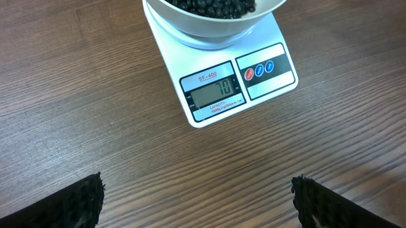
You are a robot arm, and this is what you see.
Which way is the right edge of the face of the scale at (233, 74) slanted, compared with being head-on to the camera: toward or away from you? away from me
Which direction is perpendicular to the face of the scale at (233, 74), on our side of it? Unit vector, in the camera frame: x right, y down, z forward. x=0.17, y=-0.02, z=-0.98
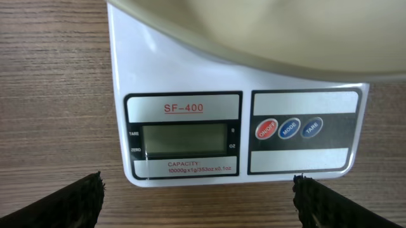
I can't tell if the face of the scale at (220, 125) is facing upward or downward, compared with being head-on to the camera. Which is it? downward
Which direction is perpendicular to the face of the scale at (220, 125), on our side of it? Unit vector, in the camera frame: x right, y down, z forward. x=0.05, y=0.24, z=-0.97
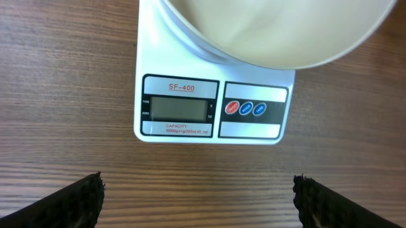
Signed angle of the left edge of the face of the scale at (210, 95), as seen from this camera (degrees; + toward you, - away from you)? 14
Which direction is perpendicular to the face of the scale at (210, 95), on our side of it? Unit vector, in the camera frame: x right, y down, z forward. x=0.21, y=0.23, z=-0.95
